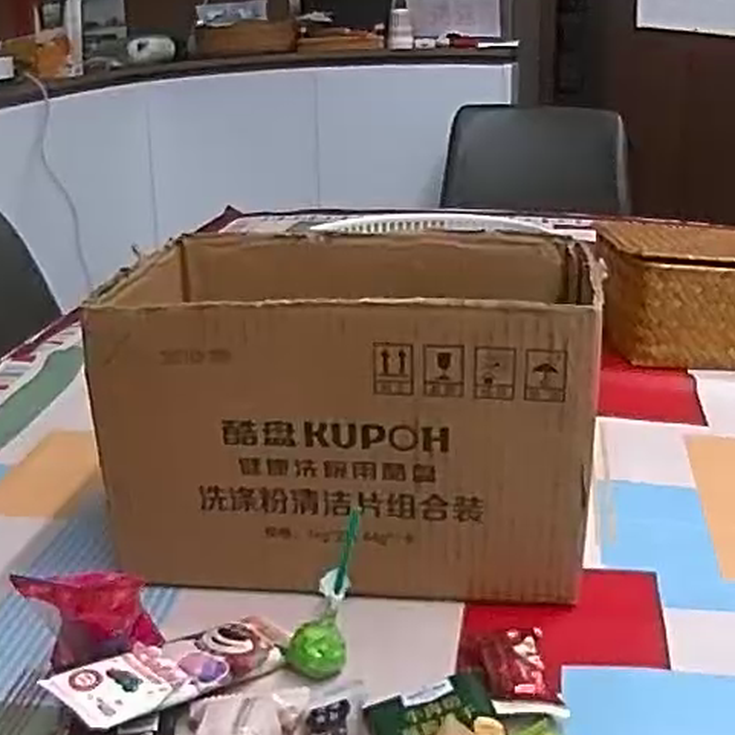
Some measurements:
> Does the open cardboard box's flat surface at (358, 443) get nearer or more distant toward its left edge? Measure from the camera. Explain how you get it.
Normal (right, down, forward): x=-0.17, y=0.36, z=-0.92
Result: More distant.
